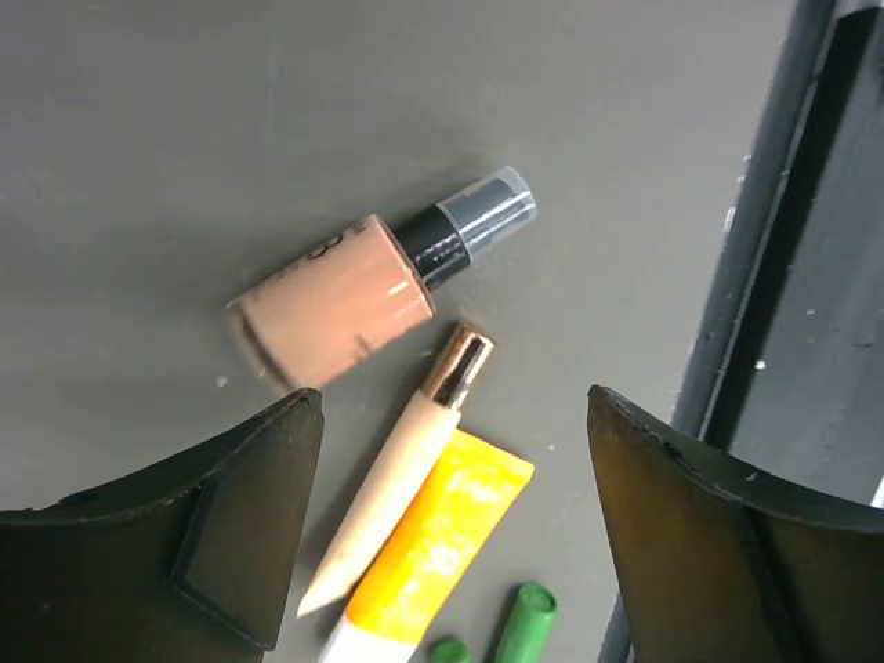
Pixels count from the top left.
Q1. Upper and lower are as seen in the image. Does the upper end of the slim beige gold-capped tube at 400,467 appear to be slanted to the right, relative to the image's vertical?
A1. yes

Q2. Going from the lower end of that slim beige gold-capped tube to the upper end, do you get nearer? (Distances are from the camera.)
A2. yes

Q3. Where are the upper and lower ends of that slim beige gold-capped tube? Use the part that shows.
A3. 479,331 and 310,622

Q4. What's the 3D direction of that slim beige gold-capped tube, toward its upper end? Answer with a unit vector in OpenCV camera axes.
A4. [0.48, -0.86, -0.18]

